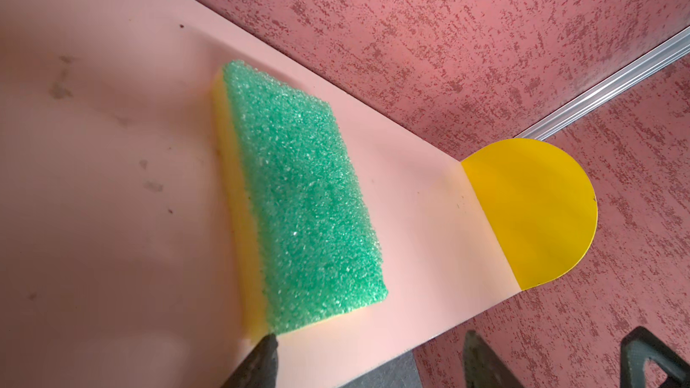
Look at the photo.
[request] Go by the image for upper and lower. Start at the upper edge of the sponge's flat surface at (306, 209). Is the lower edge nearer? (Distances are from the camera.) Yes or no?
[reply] yes
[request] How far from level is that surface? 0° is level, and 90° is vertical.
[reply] 2°
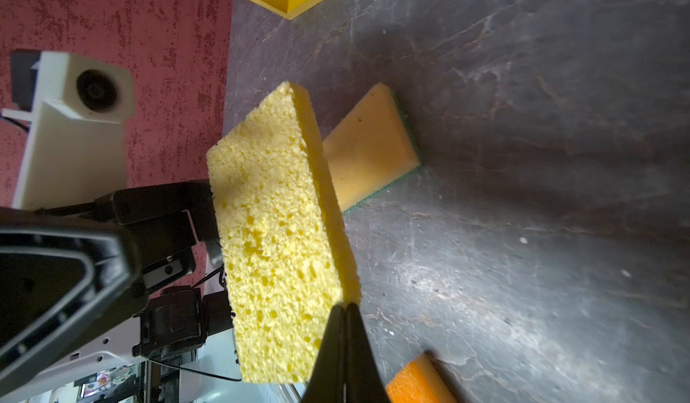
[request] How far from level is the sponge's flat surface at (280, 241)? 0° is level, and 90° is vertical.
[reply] 16°
